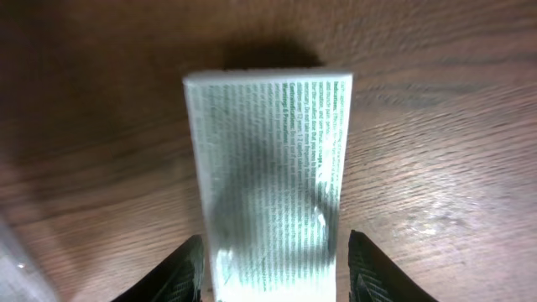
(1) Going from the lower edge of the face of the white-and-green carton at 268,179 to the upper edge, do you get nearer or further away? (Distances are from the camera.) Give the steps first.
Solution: Normal (right, down, forward): (0.02, 0.32, -0.95)
Result: Nearer.
